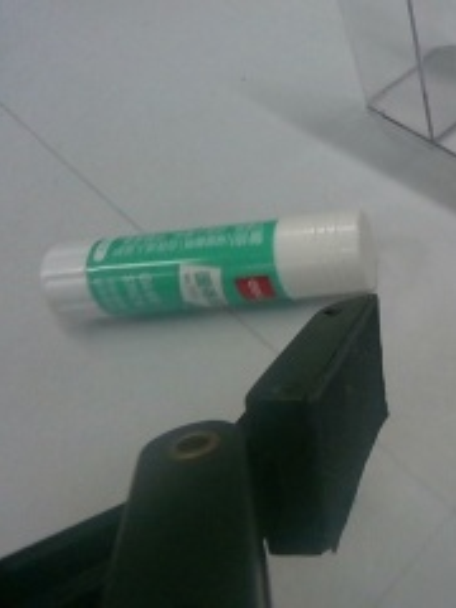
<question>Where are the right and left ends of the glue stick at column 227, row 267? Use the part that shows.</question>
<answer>column 375, row 250 and column 42, row 287</answer>
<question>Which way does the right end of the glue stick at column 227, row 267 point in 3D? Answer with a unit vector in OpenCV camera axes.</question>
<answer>(0.91, -0.11, -0.40)</answer>
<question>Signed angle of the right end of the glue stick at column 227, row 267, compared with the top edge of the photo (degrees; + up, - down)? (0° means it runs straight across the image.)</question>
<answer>6</answer>
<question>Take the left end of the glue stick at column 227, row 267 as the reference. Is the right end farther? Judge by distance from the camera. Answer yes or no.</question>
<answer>No.</answer>
